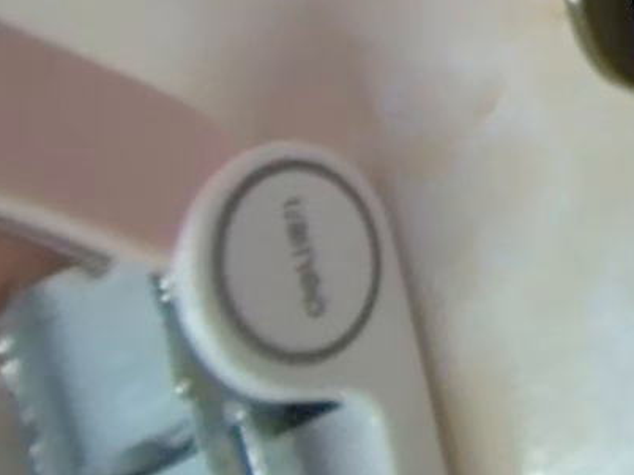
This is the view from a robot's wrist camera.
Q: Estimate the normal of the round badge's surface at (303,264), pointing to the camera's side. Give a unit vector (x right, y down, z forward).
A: [0.71, -0.29, -0.64]
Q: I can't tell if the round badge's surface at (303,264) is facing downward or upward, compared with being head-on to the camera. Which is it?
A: up
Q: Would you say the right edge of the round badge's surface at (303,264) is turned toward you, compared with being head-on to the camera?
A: no
